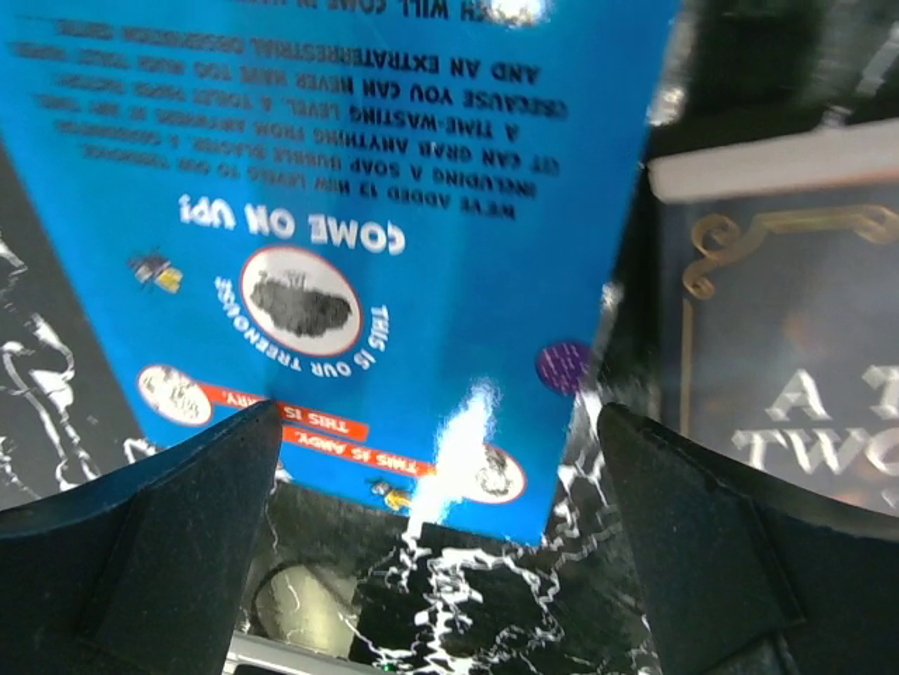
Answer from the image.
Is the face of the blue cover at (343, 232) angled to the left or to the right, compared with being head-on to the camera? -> Left.
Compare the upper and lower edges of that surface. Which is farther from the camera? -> Lower.
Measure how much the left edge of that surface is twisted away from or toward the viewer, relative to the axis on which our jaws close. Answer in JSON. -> {"direction": "away", "degrees": 14}
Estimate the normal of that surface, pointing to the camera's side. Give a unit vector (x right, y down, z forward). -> x=-0.25, y=0.59, z=-0.77
